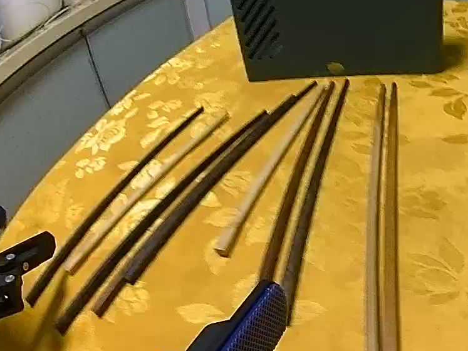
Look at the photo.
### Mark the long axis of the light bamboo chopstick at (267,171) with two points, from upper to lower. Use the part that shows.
(321,92) and (218,254)

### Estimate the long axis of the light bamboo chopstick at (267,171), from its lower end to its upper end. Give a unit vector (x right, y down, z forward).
x=0.47, y=-0.63, z=0.62

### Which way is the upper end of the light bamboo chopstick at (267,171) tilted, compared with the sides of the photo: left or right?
right

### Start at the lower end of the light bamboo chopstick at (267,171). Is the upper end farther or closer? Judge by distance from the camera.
farther

